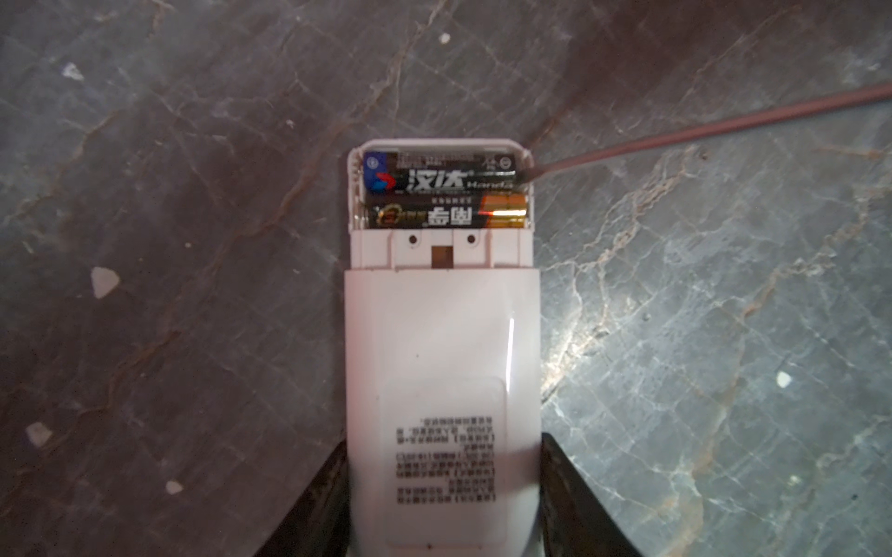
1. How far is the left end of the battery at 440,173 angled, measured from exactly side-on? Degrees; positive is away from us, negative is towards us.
-3
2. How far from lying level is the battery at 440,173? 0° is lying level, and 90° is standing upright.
2 deg.
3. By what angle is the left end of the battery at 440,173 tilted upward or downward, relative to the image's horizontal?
2 deg downward.
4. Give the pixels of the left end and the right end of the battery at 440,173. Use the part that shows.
363,175 and 518,170
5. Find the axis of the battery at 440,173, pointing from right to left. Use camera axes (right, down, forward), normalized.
(-1.00, 0.04, -0.06)
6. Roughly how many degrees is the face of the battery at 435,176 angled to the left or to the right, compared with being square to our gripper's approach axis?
2 deg to the right.
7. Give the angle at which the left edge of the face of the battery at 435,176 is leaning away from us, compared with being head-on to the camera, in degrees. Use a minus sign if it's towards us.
-1
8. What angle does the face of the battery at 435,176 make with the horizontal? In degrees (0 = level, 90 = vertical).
3 deg.
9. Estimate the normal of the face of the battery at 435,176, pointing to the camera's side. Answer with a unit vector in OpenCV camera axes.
(0.06, -0.03, -1.00)
